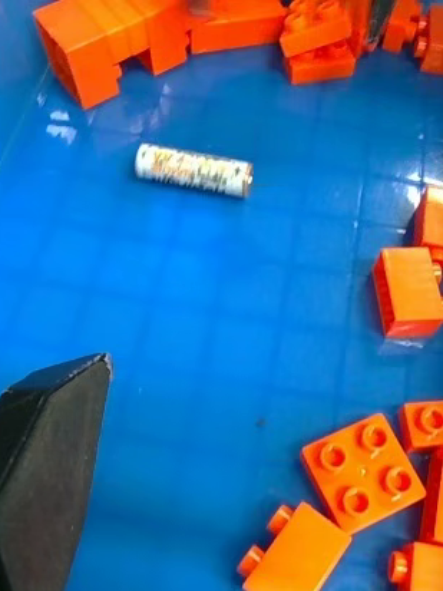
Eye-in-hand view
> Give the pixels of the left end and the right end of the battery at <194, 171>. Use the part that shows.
<136, 159> and <251, 182>
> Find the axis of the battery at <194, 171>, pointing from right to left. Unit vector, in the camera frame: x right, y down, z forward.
(-0.97, -0.20, 0.14)
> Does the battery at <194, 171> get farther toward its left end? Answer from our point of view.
Yes
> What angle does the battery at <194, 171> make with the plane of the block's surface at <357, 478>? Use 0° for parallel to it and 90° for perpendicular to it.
0°
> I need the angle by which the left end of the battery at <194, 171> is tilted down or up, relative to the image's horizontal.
11° up
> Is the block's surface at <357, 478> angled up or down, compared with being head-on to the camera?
Up
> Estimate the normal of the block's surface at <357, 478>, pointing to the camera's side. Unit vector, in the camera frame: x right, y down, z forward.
(-0.01, -0.51, -0.86)
